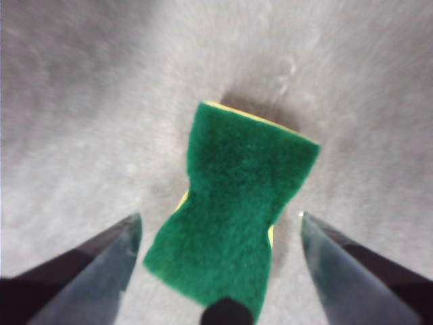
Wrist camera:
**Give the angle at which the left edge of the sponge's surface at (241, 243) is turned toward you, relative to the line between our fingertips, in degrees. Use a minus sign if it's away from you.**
-2

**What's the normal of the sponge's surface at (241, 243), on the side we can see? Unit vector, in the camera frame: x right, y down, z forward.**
x=-0.05, y=0.04, z=-1.00

